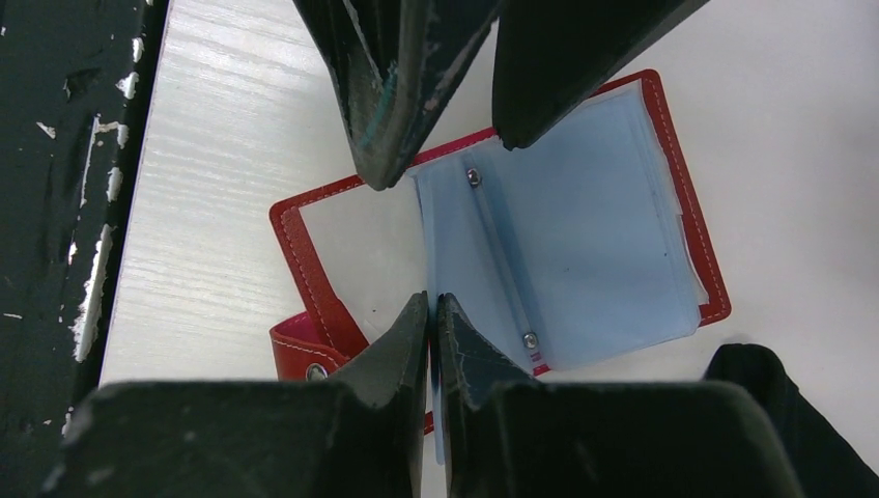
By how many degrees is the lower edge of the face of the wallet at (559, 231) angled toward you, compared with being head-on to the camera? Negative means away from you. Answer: -3
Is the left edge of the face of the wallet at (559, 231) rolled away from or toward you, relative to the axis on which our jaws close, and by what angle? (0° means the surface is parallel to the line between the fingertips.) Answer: 0°
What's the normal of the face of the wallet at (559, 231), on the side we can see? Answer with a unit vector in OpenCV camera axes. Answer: x=0.00, y=0.08, z=-1.00
